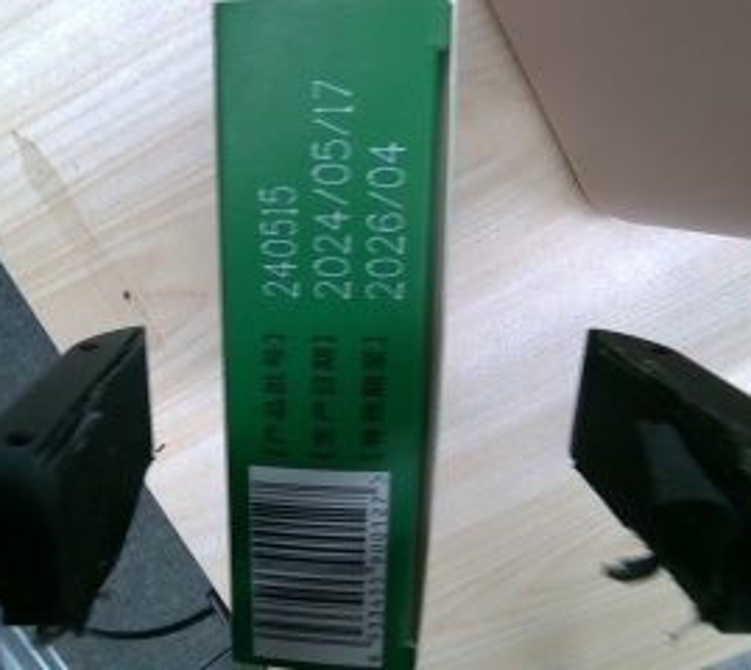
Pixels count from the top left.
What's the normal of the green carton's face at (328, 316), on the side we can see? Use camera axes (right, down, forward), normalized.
(0.02, 0.24, -0.97)
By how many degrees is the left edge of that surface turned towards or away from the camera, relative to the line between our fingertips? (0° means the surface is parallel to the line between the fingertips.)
Away from the camera by 5 degrees.
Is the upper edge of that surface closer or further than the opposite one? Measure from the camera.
Closer.
